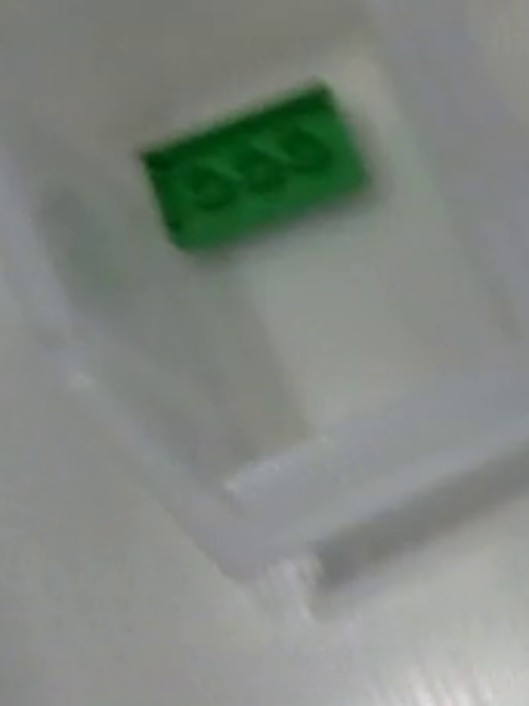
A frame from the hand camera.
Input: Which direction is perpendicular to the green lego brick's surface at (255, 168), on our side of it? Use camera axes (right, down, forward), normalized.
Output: [-0.38, -0.25, -0.89]
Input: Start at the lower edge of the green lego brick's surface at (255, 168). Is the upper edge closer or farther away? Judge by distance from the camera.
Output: Farther away.
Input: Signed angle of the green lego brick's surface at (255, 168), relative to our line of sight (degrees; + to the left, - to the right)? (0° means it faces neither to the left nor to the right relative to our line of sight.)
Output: 23
